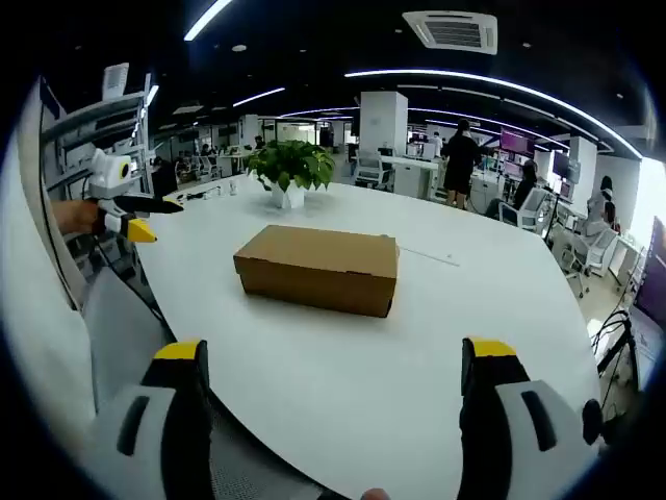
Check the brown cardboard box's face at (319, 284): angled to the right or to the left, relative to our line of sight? left
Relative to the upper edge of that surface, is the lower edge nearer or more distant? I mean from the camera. more distant
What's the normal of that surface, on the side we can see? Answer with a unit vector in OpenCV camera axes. x=-0.23, y=0.49, z=-0.84
